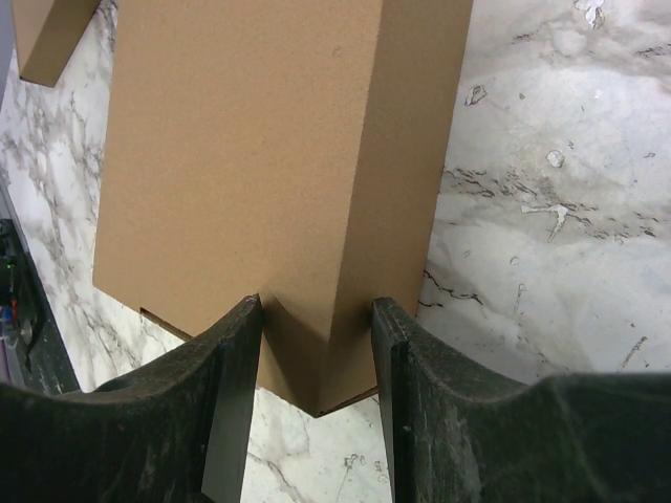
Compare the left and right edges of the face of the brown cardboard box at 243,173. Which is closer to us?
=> The right edge.
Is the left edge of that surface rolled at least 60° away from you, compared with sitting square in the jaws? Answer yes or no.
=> No.
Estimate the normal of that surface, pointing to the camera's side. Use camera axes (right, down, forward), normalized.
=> x=-0.61, y=-0.01, z=-0.79
